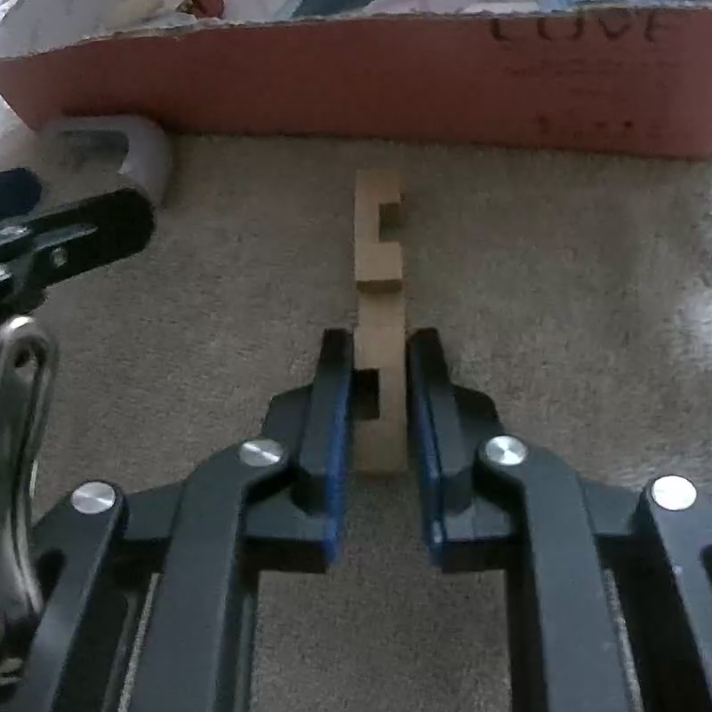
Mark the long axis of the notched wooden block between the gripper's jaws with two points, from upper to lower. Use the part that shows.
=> <373, 169> and <390, 475>
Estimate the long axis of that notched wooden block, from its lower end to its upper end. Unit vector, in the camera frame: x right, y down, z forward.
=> (-0.04, -0.97, 0.23)
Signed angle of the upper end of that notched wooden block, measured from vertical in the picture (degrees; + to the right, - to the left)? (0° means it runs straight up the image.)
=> -3
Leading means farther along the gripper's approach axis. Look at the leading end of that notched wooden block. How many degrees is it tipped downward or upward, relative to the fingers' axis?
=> 46 deg up
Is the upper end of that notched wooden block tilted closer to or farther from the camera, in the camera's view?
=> farther
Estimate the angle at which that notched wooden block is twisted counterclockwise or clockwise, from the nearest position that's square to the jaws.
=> 4 deg CCW
